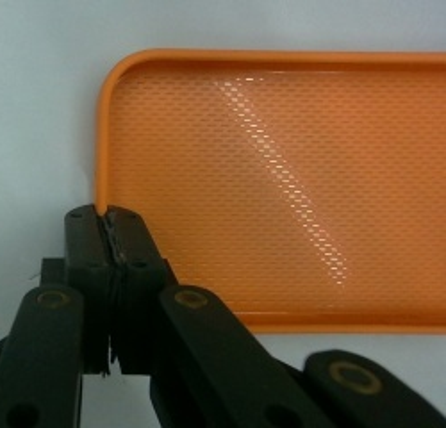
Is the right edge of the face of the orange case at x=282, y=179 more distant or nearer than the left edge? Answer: more distant
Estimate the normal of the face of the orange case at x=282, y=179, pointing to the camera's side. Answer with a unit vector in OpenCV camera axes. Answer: x=0.39, y=0.13, z=-0.91
